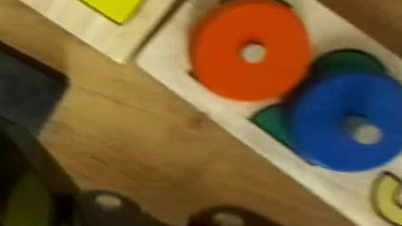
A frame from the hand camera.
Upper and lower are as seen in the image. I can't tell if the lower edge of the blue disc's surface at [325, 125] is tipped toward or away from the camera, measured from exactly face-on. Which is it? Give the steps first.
Normal (right, down, forward): (0.02, 0.34, -0.94)
Result: Away from the camera
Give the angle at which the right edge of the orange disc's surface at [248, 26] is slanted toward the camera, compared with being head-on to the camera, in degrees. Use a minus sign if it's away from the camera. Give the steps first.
Normal (right, down, forward): (0.15, 0.33, -0.93)
Result: -12
